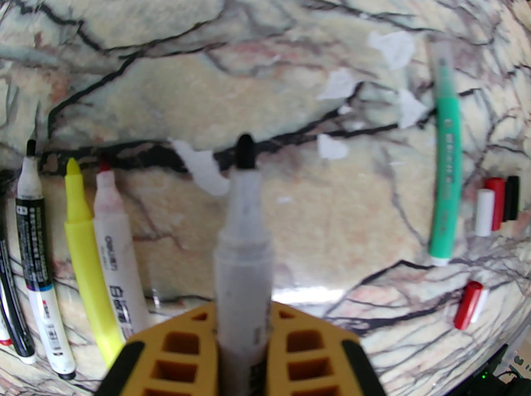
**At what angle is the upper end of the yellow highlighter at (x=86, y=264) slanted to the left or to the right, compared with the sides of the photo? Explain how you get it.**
Ends: upper (x=73, y=158); lower (x=116, y=365)
Result: 12 degrees to the left.

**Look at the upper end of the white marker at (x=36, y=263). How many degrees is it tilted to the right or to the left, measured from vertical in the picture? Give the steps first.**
Ends: upper (x=31, y=140); lower (x=69, y=379)
Result: 9 degrees to the left.

